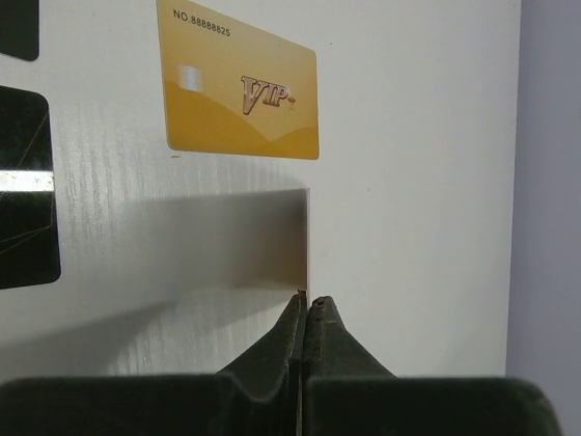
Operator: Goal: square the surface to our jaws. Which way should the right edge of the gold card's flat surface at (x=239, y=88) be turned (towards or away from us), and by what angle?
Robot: Turn it towards us by 53°
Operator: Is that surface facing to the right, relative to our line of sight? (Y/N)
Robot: Y
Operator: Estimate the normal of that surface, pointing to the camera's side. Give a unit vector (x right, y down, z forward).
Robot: x=0.73, y=0.00, z=-0.68
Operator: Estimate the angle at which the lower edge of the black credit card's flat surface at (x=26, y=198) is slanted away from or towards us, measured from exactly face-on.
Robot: Towards by 2°
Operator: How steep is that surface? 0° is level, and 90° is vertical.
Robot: 1°
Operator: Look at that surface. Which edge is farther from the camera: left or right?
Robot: Right
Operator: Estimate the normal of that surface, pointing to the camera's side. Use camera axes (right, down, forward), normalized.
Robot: x=0.74, y=0.01, z=-0.68
